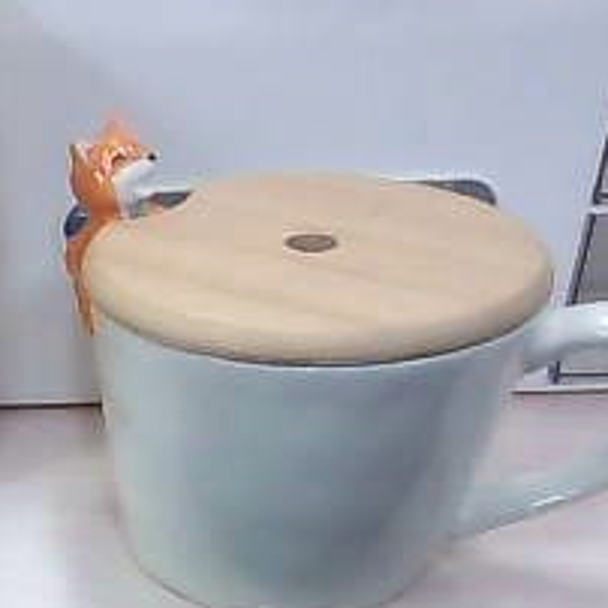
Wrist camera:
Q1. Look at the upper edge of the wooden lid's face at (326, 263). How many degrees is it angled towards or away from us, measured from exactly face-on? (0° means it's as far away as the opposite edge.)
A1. away by 66°

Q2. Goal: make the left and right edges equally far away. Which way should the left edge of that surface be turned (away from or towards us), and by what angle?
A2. turn it away from us by 5°

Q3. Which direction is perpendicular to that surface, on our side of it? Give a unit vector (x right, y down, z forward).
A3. [0.03, -0.90, -0.43]

